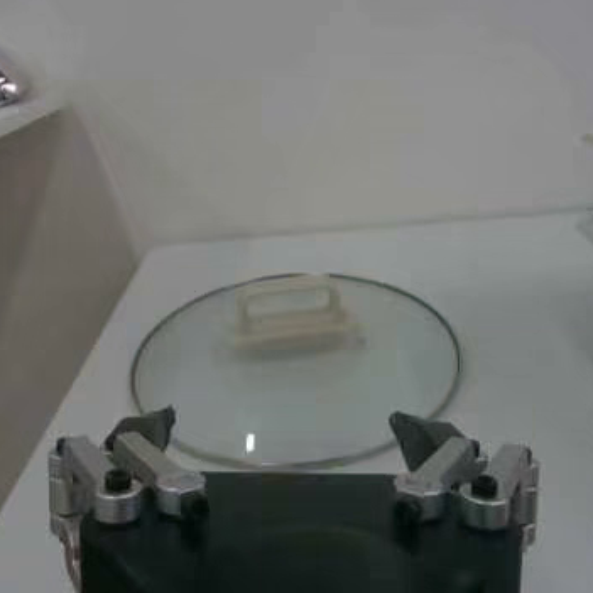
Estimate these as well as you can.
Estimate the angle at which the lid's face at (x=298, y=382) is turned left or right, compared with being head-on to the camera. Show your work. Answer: Normal (right, down, forward): (-0.06, -0.85, -0.52)
Result: 5 deg left
